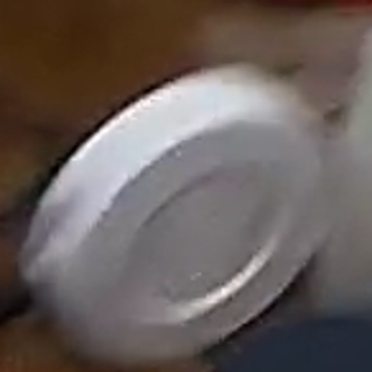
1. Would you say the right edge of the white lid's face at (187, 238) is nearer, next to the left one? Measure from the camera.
no
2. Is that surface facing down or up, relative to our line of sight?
down
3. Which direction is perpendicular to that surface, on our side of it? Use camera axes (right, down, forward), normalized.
x=0.50, y=0.58, z=-0.64
